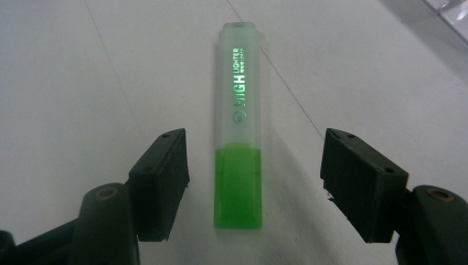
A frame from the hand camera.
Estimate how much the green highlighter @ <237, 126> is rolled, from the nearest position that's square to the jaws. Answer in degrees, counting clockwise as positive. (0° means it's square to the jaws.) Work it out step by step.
Ends: upper <239, 22>; lower <236, 228>
Axis, lower to upper (right, down, forward): [0.02, -0.95, 0.31]
Fingers: [-0.01, -0.31, 0.95]
Result: 1
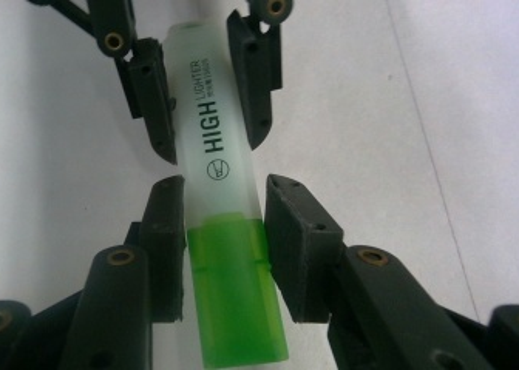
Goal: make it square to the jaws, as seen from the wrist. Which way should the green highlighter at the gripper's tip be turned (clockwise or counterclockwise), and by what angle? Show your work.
Ends: upper <191, 22>; lower <247, 365>
Axis, lower to upper (right, down, forward): [-0.19, -0.94, 0.28]
Fingers: [-0.18, -0.31, 0.93]
Result: turn it 10 degrees clockwise
